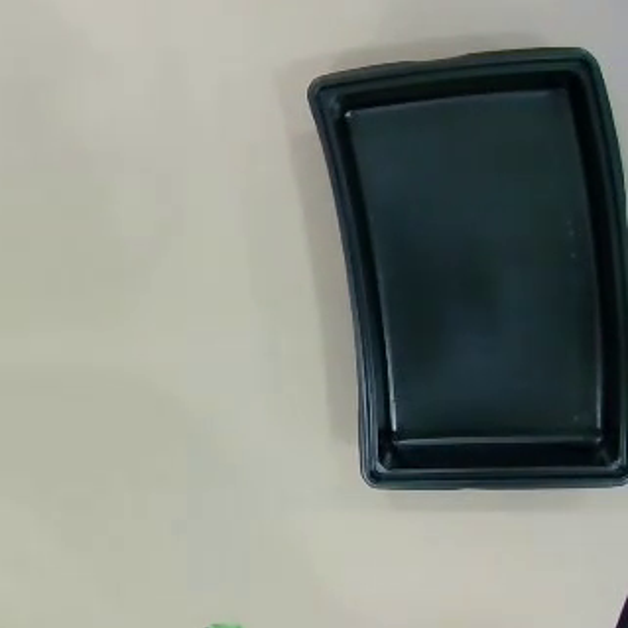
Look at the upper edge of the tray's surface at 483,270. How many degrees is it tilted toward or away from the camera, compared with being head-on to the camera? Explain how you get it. Normal (right, down, forward): [-0.16, 0.14, -0.98]
Result: Toward by 5°
